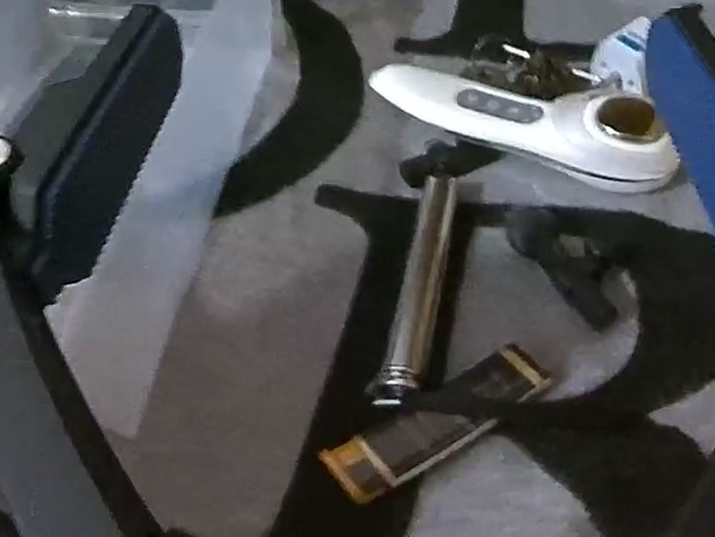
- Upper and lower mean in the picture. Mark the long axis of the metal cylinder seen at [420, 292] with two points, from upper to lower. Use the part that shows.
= [442, 175] and [395, 408]
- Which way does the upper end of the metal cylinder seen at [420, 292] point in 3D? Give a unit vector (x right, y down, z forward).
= (0.23, -0.82, 0.52)
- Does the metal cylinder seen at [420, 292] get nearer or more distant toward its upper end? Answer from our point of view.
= More distant
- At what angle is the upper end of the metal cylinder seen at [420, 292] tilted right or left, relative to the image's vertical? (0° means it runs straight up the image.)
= Right by 12°
